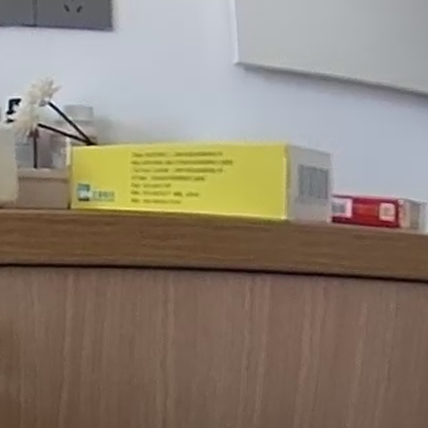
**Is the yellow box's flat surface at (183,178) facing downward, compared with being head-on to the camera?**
no

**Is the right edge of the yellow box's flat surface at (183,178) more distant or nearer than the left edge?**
nearer

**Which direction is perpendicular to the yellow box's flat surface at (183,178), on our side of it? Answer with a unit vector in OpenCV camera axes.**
(-0.58, -0.11, -0.81)

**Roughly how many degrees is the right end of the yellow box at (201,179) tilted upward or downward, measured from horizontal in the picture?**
downward by 2°

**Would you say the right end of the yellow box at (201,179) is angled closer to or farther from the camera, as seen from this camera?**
closer to the camera

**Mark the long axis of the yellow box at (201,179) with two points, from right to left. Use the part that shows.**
(330,186) and (70,177)

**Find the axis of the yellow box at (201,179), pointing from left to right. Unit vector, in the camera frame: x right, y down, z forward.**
(0.81, 0.04, -0.58)

